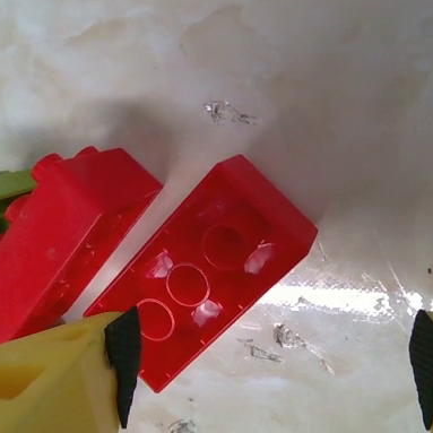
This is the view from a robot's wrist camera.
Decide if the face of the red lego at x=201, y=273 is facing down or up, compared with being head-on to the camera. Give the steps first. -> Normal (right, down, forward): [-0.38, 0.25, -0.89]
Result: down
